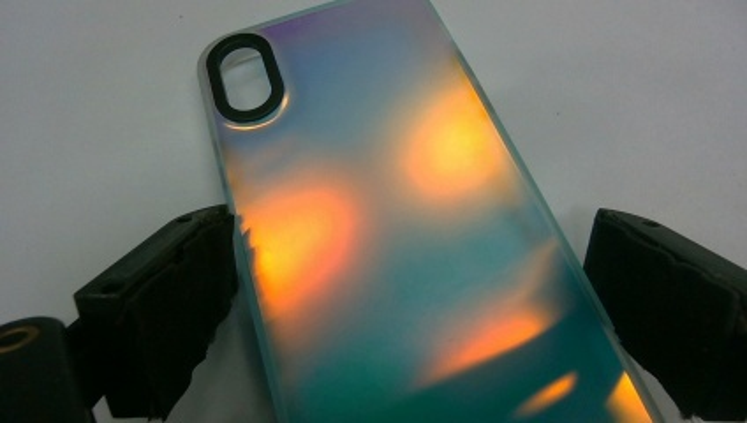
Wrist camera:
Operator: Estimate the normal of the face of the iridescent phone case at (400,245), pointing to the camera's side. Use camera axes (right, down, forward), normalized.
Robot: [0.00, -0.33, -0.94]
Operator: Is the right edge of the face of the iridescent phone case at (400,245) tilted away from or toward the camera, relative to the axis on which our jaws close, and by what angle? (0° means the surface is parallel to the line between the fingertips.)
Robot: 0°
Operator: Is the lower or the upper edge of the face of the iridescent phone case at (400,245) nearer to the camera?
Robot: lower
